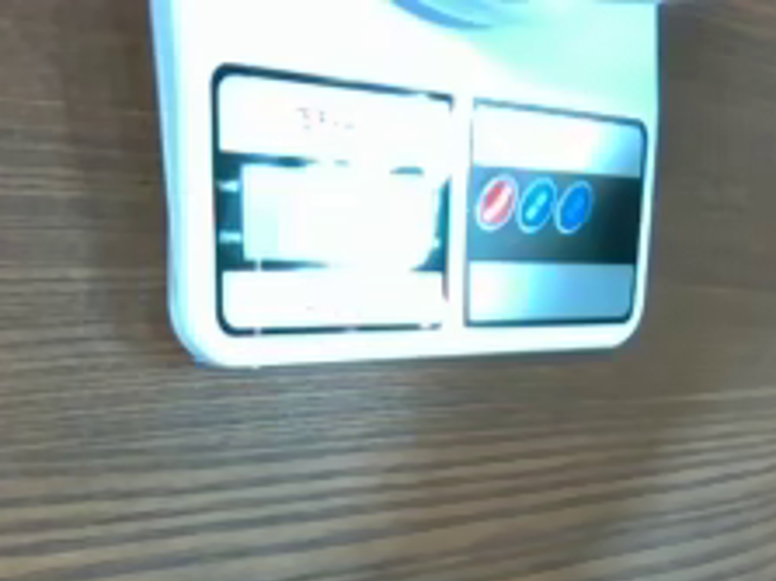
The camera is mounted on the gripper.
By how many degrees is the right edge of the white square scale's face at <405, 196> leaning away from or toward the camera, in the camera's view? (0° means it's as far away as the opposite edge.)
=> 39 degrees away from the camera.
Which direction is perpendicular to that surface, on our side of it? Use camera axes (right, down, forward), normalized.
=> (0.62, 0.03, -0.78)
